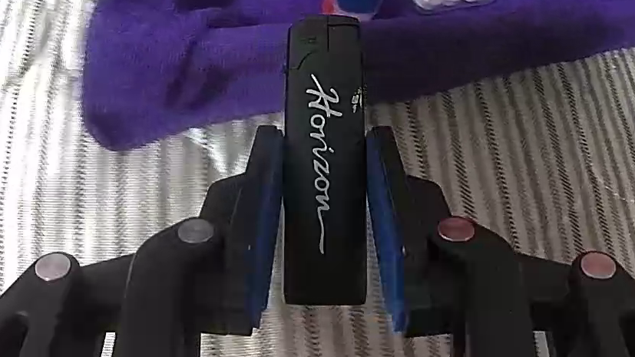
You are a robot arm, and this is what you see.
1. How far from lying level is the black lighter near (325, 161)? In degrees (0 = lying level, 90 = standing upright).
6°.
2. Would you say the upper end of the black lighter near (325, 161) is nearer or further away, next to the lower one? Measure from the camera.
Further away.
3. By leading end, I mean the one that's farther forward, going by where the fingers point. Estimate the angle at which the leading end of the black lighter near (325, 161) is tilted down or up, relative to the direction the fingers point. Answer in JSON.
{"direction": "up", "degrees": 48}
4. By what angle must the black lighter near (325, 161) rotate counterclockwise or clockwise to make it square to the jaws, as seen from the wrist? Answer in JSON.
{"turn": "clockwise", "degrees": 1}
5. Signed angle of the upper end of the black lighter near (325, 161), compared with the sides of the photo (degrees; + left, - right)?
1
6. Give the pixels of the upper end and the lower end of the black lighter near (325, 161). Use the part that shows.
(322, 15) and (328, 306)
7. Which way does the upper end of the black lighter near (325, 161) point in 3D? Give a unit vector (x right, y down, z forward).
[-0.02, -0.99, 0.13]
